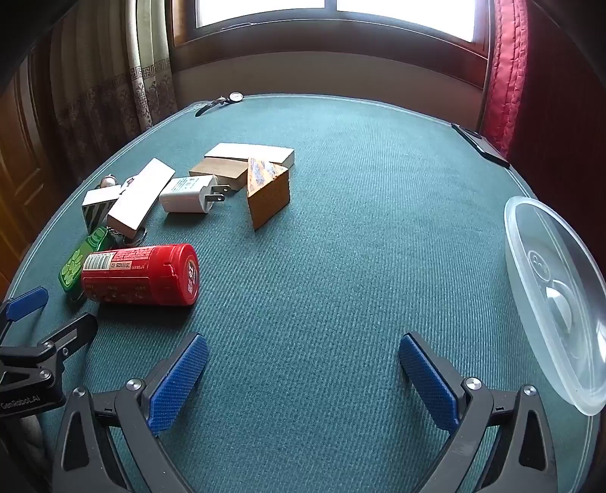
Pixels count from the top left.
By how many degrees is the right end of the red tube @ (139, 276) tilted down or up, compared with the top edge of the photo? 1° up
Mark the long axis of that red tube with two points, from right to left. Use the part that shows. (199, 275) and (81, 277)
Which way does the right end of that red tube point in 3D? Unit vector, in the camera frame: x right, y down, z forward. [1.00, -0.03, 0.05]
